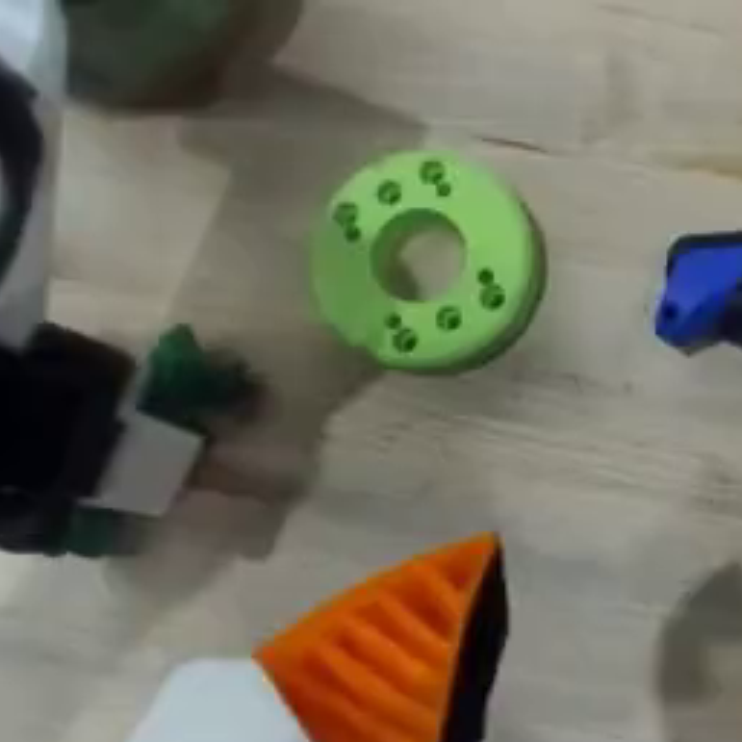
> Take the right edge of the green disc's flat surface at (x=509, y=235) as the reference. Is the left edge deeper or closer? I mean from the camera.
Deeper
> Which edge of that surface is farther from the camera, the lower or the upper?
The upper edge
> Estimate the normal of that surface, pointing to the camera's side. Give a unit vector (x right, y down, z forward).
[-0.37, -0.21, -0.90]
